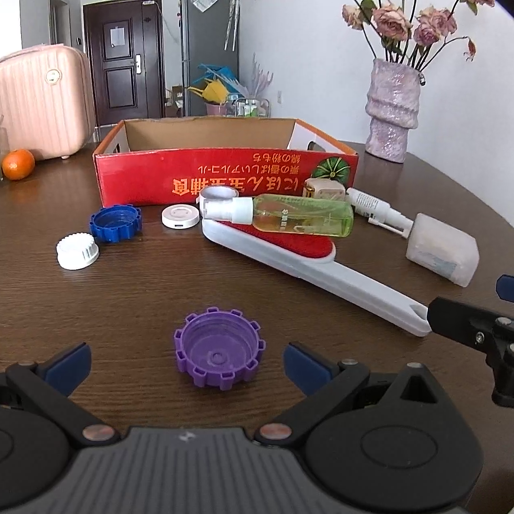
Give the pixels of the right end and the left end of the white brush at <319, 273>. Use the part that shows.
<433, 324> and <200, 227>
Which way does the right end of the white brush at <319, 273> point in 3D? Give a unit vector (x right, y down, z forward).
(0.89, 0.35, -0.29)
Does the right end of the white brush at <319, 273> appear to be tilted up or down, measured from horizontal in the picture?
Down.
